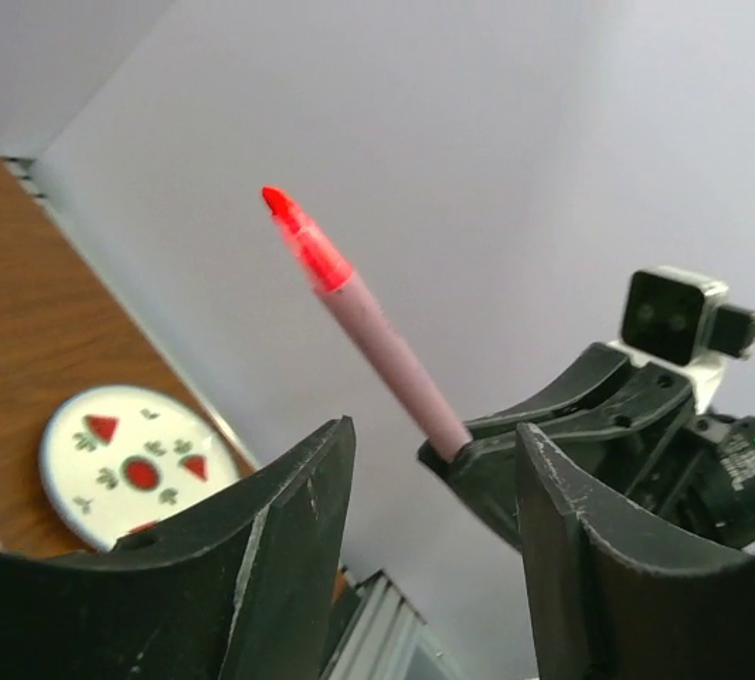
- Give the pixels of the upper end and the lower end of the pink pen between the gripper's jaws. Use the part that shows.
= 267,185 and 461,453
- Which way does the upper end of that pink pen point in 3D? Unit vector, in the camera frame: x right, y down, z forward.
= [-0.47, -0.66, -0.59]
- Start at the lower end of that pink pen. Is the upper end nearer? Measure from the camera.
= Yep.
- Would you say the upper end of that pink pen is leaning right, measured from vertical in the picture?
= Nope.
